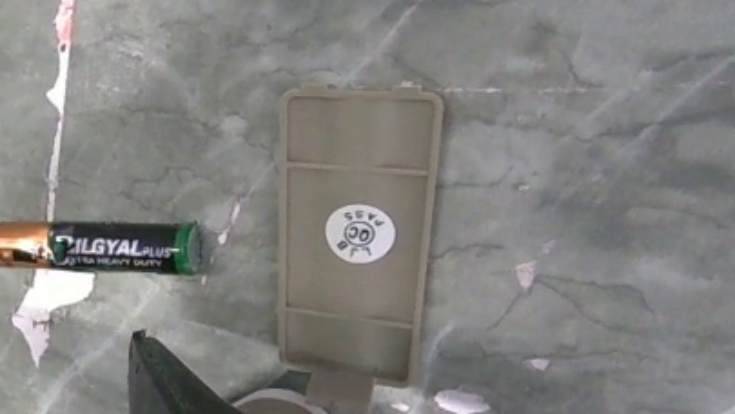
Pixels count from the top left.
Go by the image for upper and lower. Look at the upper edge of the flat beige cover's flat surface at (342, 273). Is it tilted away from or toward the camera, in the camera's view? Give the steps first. Normal (right, down, forward): [-0.12, 0.44, -0.89]
Result: Toward the camera
